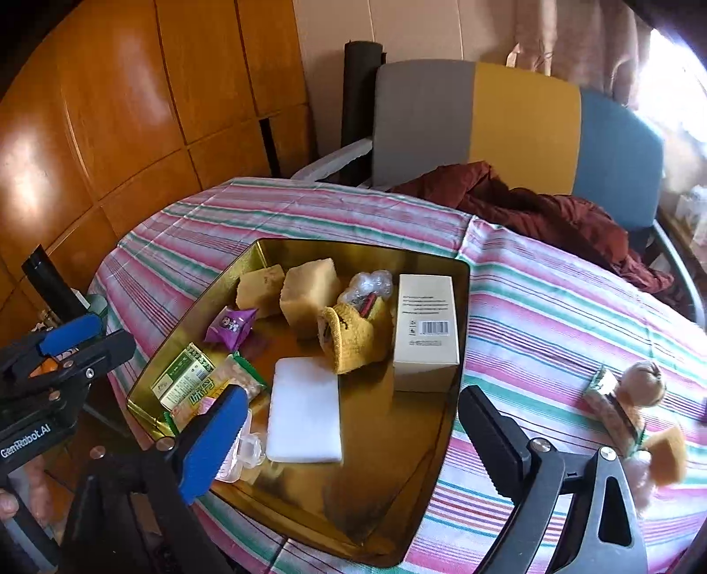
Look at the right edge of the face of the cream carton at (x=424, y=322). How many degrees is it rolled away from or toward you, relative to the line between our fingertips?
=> 9° toward
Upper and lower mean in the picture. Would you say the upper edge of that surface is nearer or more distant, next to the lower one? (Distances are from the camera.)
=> more distant
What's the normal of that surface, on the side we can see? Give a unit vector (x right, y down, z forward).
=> [-0.14, -0.72, -0.68]
